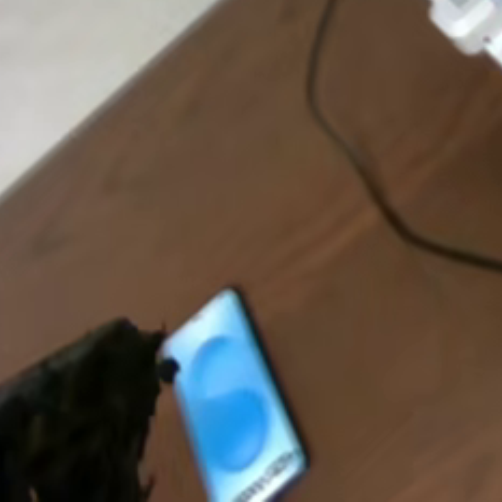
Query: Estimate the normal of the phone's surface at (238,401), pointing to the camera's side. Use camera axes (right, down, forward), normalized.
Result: (-0.64, -0.28, -0.72)
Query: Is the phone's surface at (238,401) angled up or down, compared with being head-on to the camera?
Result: up
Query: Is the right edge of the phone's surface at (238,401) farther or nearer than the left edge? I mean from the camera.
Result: nearer
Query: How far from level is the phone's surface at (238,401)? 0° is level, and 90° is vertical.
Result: 1°
